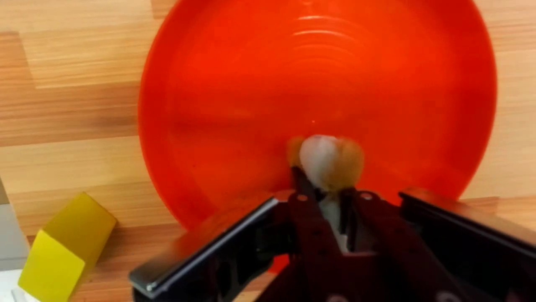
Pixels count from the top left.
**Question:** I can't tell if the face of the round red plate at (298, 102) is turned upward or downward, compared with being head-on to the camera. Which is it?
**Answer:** Down

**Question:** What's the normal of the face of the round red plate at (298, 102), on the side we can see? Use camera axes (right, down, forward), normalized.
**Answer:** x=0.01, y=0.31, z=-0.95

